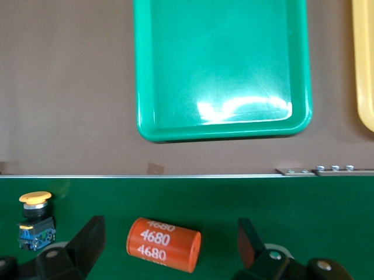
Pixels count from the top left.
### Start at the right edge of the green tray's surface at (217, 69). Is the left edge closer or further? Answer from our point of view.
Further.

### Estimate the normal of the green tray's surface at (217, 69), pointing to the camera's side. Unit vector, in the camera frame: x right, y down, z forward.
[-0.28, -0.02, -0.96]

